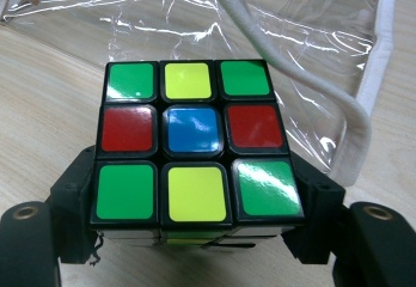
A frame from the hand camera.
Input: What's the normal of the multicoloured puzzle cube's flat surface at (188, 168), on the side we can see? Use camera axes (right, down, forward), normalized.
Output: (0.14, -0.42, -0.90)
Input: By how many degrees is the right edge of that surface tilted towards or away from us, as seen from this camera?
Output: 5 degrees away from us
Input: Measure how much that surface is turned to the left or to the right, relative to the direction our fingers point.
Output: 2 degrees to the left
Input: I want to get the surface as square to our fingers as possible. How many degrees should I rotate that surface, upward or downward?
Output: turn it 43 degrees downward
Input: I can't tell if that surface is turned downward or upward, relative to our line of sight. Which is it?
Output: upward
